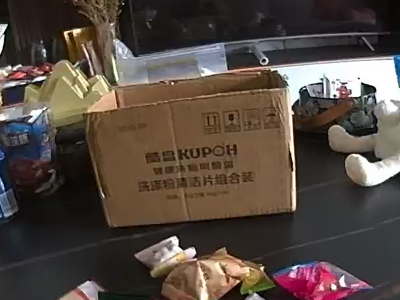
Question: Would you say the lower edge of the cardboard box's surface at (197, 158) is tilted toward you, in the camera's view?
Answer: No.

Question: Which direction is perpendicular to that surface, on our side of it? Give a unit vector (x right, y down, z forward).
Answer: x=-0.07, y=0.35, z=-0.93

